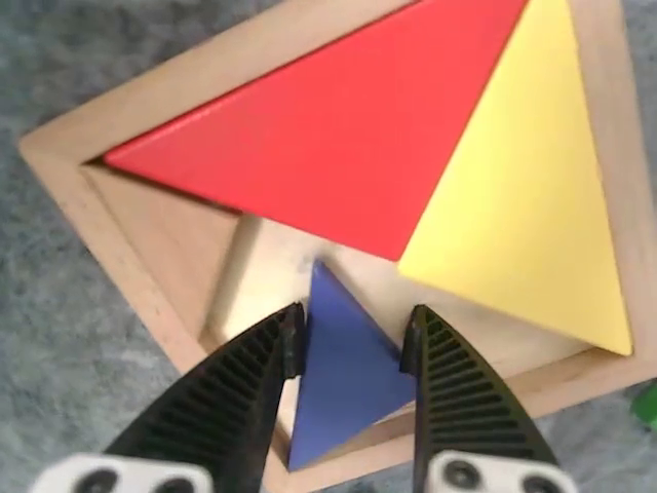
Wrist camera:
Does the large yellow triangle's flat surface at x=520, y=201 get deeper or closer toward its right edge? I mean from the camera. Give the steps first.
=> Normal (right, down, forward): [0.08, 0.35, -0.93]
Result: Deeper.
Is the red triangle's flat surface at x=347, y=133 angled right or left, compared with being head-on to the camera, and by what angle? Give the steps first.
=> Normal (right, down, forward): [0.07, 0.37, -0.93]
Result: 6° right.
